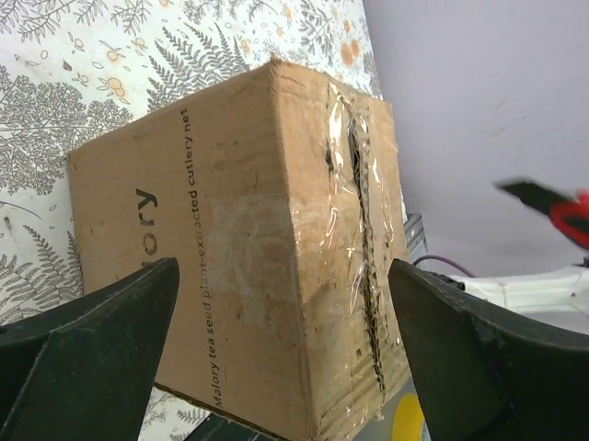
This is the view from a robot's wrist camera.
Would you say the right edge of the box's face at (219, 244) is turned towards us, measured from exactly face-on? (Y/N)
Y
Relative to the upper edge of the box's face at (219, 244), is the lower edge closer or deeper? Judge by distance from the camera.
Deeper
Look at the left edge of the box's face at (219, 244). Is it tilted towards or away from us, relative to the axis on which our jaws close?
Away
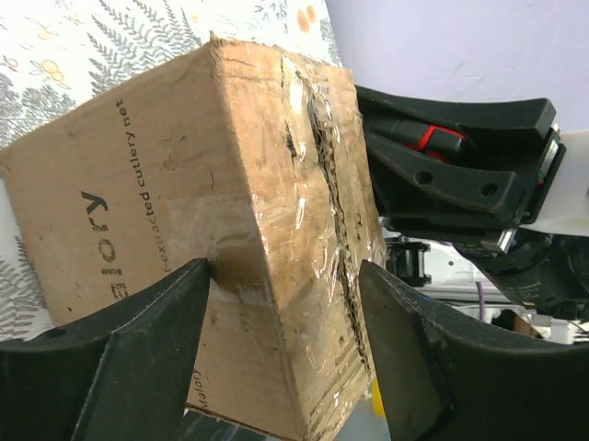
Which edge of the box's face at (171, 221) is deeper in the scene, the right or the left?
Left
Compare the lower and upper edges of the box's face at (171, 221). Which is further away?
Lower
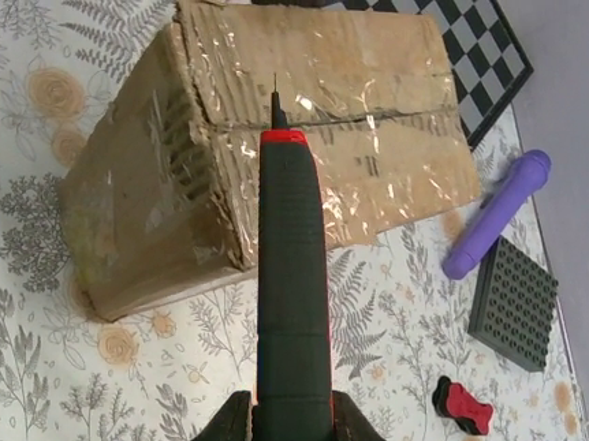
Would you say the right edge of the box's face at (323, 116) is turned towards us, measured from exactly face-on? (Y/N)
N
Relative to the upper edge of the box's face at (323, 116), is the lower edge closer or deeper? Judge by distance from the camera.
Closer
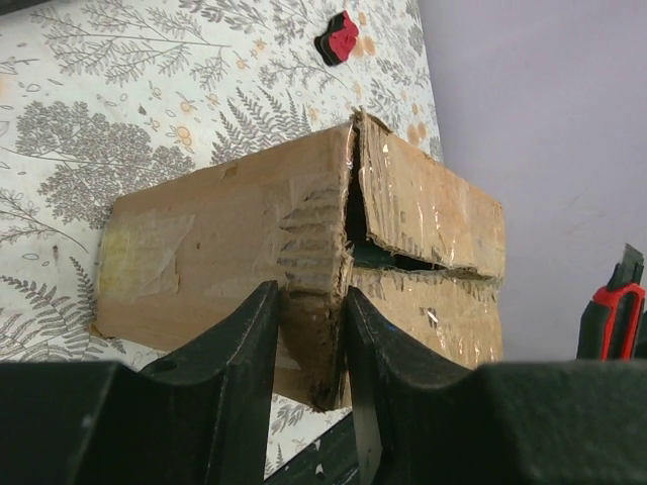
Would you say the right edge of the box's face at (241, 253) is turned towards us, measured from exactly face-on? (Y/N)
Y
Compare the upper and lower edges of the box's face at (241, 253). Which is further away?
Upper
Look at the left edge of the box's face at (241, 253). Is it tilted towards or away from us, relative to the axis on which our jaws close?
Away
